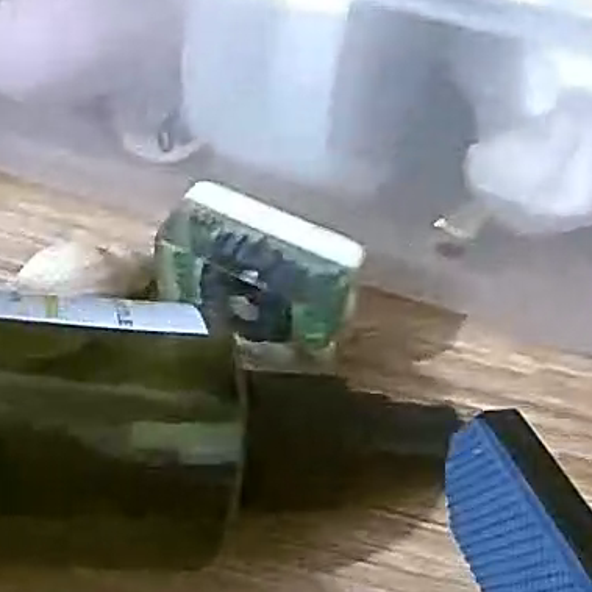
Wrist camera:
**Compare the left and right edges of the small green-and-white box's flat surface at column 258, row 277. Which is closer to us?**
The right edge

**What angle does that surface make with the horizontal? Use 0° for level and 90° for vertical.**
51 deg

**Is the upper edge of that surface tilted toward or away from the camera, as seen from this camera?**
Toward the camera

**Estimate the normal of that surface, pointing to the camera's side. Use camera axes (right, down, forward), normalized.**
[-0.25, 0.24, -0.94]

